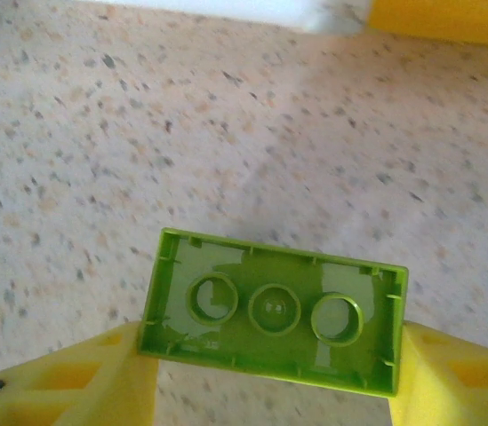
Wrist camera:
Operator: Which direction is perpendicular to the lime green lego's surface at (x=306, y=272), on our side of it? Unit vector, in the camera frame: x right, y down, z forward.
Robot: [-0.06, -0.22, -0.97]
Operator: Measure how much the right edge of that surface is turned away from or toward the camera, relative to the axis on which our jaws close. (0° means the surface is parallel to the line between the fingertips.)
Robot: Away by 1 degree
